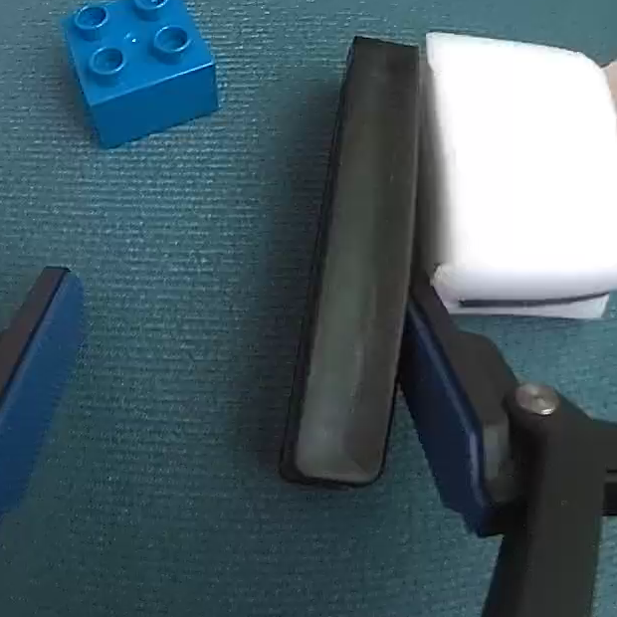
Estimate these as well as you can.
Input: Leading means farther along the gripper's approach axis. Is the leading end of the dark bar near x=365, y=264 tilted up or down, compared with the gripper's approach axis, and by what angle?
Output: up by 39°
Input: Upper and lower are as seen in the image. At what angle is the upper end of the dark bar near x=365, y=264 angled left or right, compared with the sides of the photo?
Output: right by 7°
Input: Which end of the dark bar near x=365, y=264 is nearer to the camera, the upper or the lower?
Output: the lower end
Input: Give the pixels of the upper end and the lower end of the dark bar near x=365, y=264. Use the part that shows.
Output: x=386, y=39 and x=330, y=486
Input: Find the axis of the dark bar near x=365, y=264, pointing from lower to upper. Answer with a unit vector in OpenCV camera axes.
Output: x=0.16, y=-0.93, z=0.32
